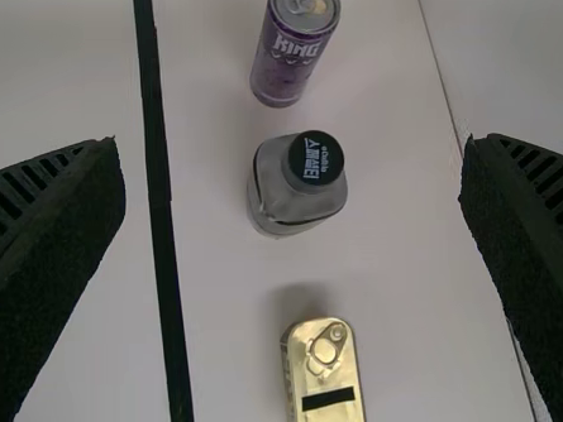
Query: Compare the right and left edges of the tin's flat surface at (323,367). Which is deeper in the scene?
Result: right
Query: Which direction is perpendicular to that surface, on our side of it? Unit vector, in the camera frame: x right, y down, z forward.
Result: x=0.14, y=-0.14, z=-0.98
